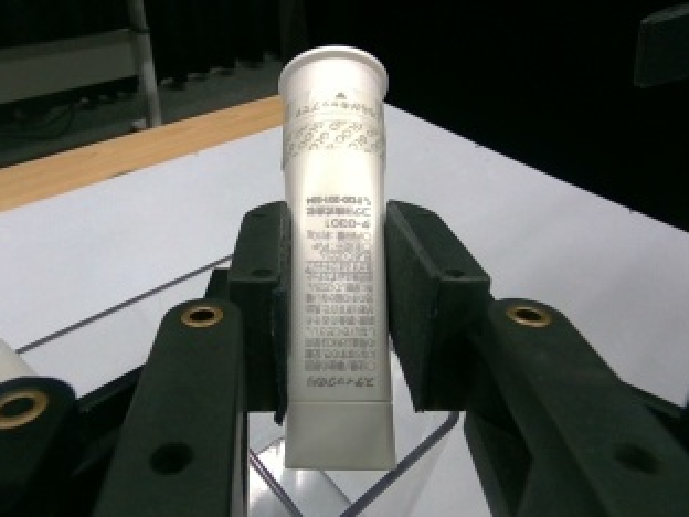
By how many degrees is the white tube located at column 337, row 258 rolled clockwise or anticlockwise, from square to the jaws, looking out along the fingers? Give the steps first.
Ends: upper column 335, row 46; lower column 338, row 469
Axis, lower to upper (right, down, forward): x=-0.01, y=-0.99, z=0.14
Fingers: x=-0.08, y=-0.30, z=0.95
Result: 0 degrees.
